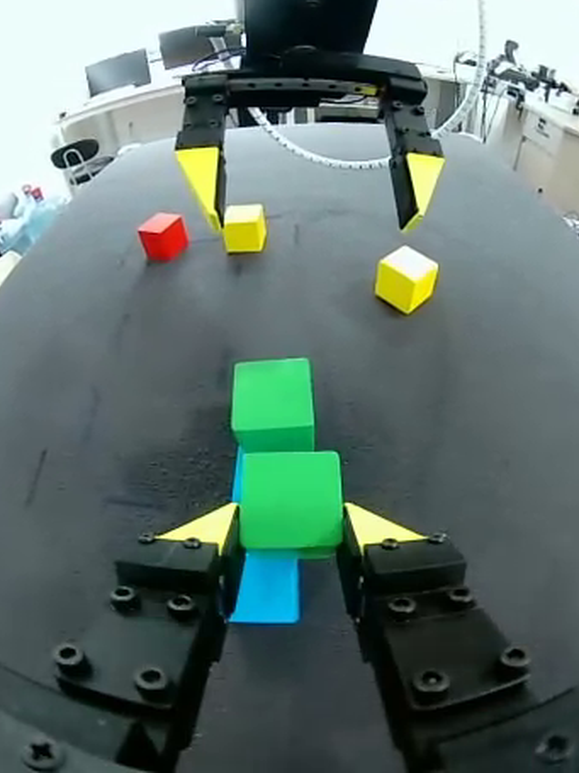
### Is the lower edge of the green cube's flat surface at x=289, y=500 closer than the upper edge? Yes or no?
Yes

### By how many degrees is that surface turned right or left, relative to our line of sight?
Left by 2°

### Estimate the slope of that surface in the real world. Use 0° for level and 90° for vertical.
3°

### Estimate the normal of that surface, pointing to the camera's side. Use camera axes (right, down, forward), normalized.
[-0.03, -0.52, -0.85]

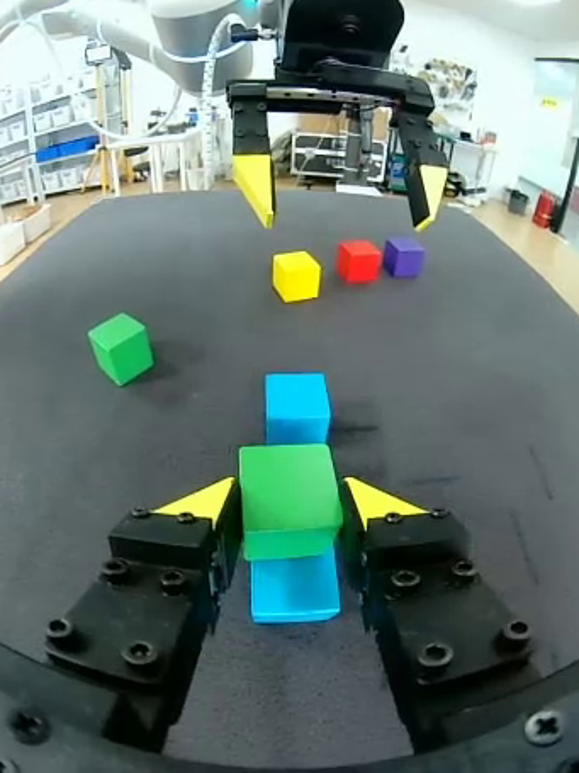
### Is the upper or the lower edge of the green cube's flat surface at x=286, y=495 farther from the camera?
The upper edge

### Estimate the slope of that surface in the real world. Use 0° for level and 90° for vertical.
1°

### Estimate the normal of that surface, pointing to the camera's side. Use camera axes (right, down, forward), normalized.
[0.04, -0.71, -0.70]

